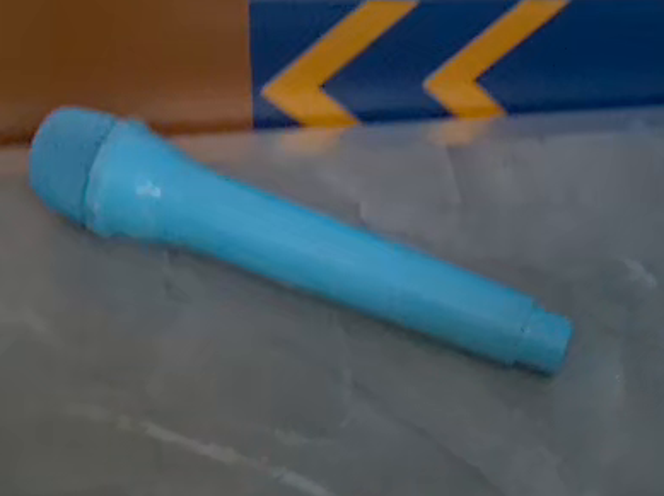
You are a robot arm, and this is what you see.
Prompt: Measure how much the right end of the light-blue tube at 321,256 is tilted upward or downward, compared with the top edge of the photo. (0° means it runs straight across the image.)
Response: 21 deg downward

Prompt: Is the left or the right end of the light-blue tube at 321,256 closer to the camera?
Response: The right end

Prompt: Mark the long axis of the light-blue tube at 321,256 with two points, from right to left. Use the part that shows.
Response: 567,349 and 31,147

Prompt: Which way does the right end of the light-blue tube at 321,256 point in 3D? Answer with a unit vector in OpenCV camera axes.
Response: [0.93, 0.33, -0.16]

